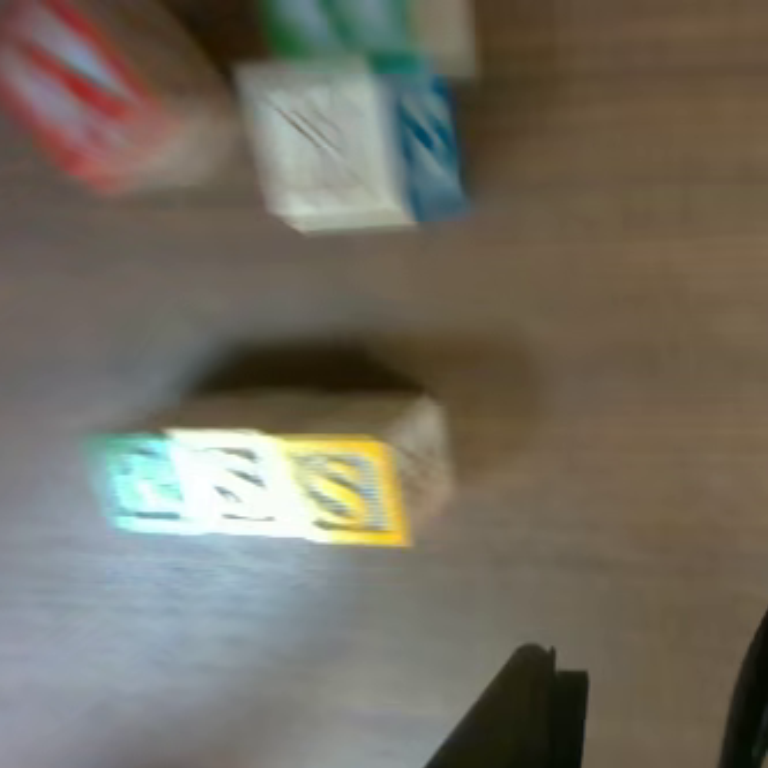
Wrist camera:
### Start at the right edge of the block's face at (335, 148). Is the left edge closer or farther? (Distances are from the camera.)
Farther.

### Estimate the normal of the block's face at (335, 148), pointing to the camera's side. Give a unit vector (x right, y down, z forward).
(-0.47, 0.33, -0.82)

